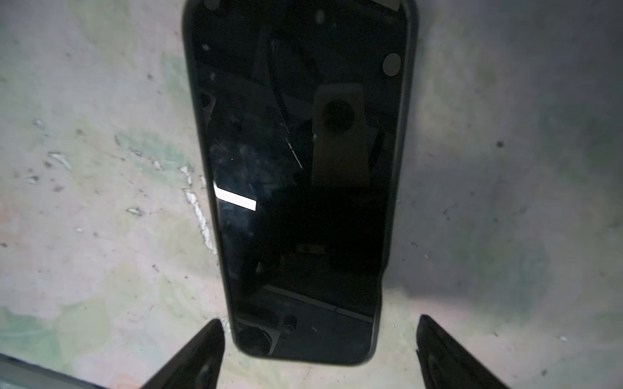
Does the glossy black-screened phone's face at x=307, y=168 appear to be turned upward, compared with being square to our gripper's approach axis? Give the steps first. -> Normal (right, down, forward): (-0.10, 0.28, -0.95)
Fingers: (0.01, -0.42, 0.91)
Result: yes
